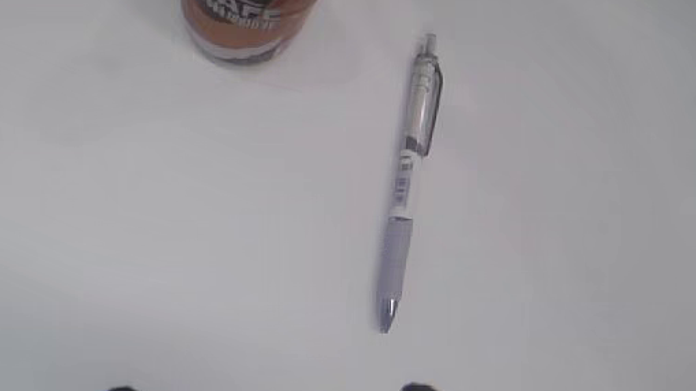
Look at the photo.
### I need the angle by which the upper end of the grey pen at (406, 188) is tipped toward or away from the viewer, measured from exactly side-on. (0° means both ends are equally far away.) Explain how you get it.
Ends: upper (435, 35); lower (380, 331)
Axis, lower to upper (right, down, forward): (0.18, -0.95, 0.24)
Result: 16 deg away

